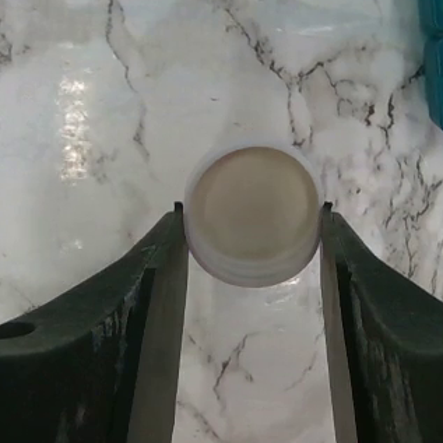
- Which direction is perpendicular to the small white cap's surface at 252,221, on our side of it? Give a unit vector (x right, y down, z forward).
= [0.01, 0.32, -0.95]
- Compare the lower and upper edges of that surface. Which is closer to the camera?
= upper
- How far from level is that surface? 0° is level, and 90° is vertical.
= 5°
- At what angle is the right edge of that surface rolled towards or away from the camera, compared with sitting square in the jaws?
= 6° away
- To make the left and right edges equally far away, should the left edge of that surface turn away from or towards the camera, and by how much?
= turn it 4° away from the camera
